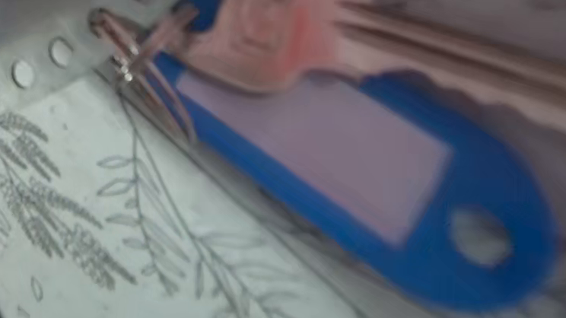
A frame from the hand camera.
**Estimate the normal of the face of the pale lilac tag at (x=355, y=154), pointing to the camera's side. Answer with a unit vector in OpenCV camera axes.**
(-0.18, 0.42, -0.89)

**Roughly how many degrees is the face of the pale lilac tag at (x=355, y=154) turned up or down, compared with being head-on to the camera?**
24 degrees down

